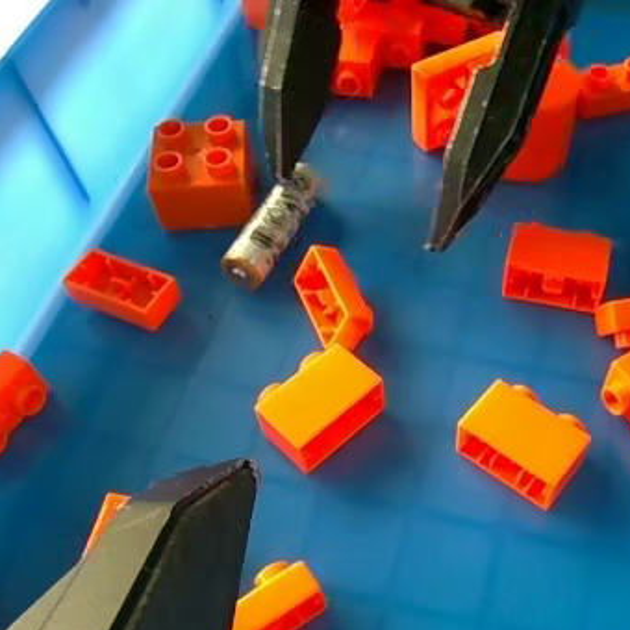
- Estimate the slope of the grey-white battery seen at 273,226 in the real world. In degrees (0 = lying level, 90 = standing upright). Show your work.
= Ends: lower 234,280; upper 313,171
Axis, upper to lower (right, down, forward): x=-0.44, y=0.71, z=-0.55
Up: x=-0.11, y=-0.61, z=-0.79
Result: 3 degrees
